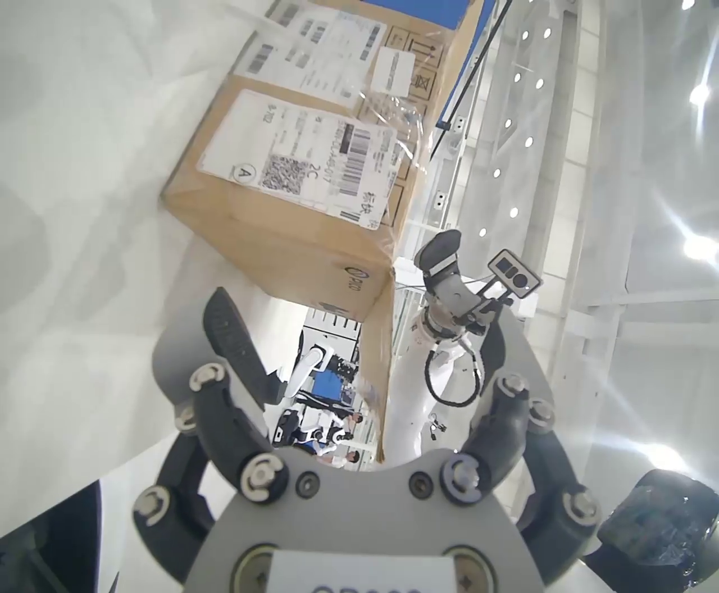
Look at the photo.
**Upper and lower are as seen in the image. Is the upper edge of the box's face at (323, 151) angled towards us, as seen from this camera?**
no

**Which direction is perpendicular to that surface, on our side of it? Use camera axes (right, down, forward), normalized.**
x=0.06, y=-0.19, z=-0.98

